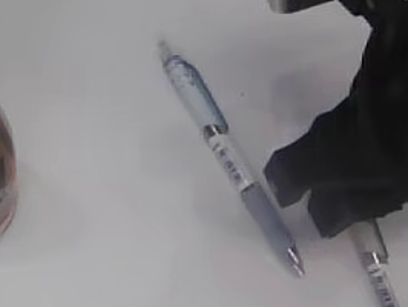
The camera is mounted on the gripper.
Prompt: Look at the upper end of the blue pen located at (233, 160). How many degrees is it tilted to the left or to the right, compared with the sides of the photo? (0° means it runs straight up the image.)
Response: 30° to the left.

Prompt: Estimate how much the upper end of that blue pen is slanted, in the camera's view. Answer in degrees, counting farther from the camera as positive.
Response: 15

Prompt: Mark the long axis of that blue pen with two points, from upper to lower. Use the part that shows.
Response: (162, 40) and (300, 275)

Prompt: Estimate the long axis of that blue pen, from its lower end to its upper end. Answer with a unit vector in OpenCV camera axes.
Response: x=-0.50, y=-0.82, z=0.27

